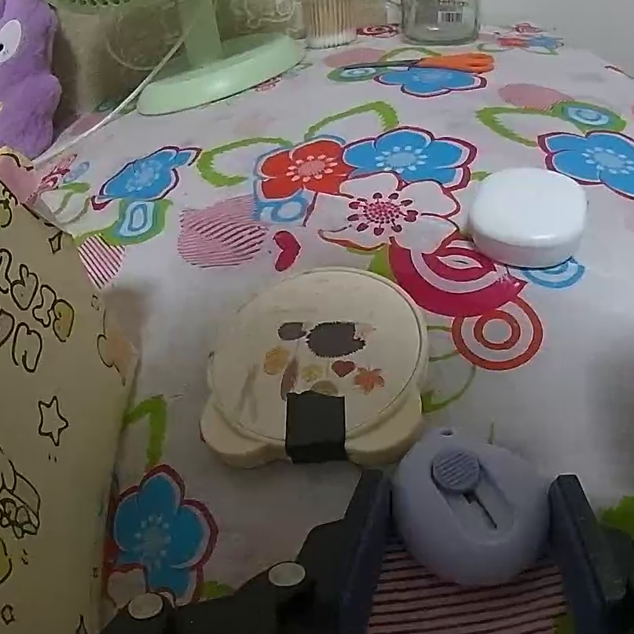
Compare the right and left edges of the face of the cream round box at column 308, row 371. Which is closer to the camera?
the right edge
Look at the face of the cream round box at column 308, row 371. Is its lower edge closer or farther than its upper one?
closer
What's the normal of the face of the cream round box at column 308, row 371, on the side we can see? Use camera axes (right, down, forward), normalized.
[-0.20, -0.68, -0.71]
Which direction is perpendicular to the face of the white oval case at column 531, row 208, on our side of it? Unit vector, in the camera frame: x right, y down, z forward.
[-0.26, -0.61, -0.75]
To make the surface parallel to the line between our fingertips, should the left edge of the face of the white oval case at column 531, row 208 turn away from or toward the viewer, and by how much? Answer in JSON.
{"turn": "toward", "degrees": 2}
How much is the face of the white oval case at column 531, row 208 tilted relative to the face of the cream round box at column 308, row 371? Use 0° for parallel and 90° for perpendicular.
5°
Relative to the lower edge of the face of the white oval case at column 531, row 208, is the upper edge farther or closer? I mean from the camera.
farther
